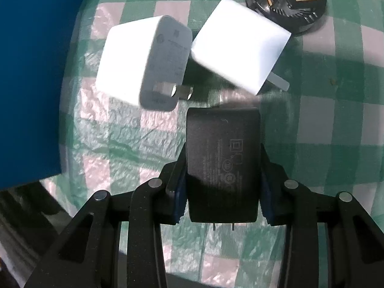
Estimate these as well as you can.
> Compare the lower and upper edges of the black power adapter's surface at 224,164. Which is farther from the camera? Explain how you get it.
Normal (right, down, forward): [-0.19, 0.11, -0.97]
Result: the lower edge
